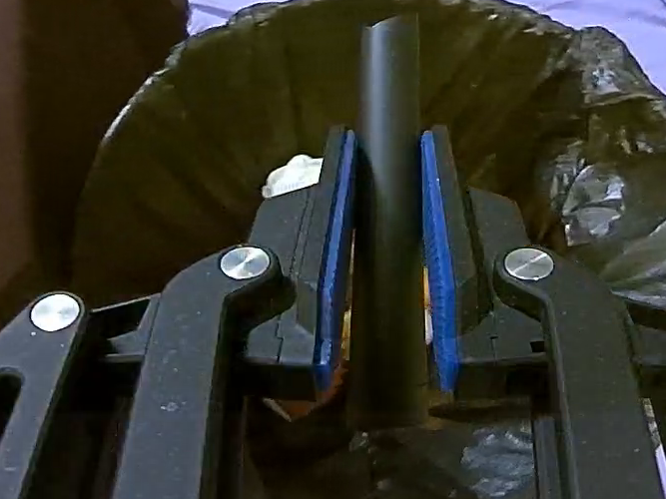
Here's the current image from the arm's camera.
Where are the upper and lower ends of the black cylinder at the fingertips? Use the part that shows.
(393, 17) and (386, 429)
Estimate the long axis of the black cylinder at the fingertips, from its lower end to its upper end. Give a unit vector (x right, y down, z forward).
x=0.05, y=-0.98, z=0.18
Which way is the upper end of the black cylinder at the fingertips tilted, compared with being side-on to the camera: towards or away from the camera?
Away from the camera
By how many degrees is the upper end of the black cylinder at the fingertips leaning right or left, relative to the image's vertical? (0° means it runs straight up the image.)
Right by 1 degree
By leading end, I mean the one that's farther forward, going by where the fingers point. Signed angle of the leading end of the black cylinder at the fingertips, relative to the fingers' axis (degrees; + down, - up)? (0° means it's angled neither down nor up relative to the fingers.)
-41
